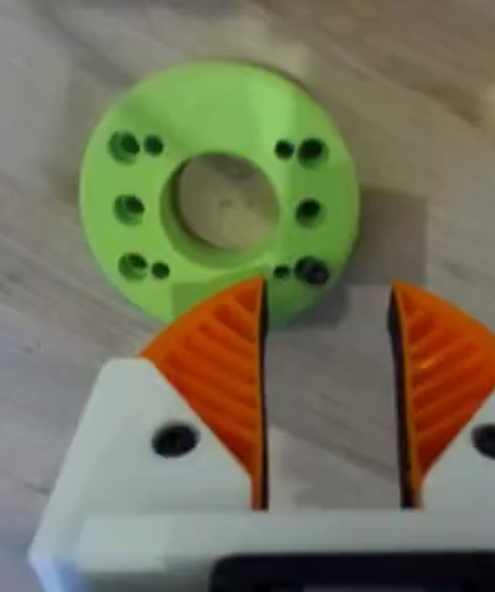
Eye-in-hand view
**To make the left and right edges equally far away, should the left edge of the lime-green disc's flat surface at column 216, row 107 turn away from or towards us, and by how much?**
turn it towards us by 7°

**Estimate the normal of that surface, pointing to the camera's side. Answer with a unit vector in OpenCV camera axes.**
(-0.07, 0.40, -0.92)

